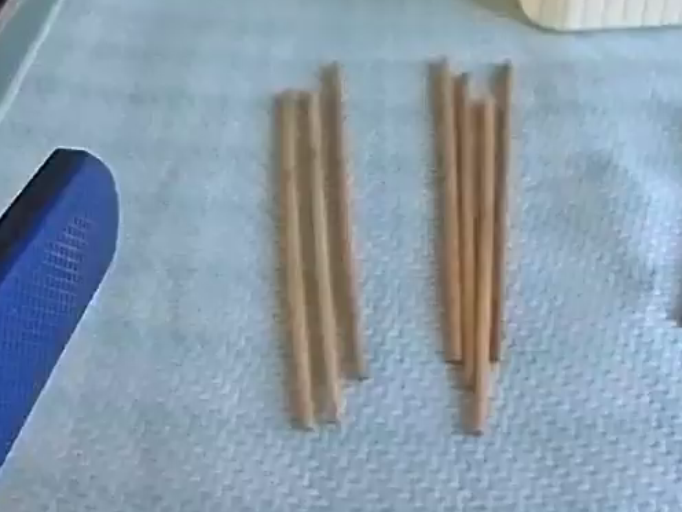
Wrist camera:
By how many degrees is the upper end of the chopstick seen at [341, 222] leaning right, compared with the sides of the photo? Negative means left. -4
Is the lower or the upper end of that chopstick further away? Upper.
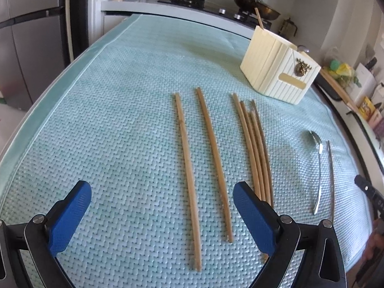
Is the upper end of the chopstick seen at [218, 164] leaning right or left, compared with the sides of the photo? Left.
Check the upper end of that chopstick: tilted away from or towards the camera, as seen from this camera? Away.
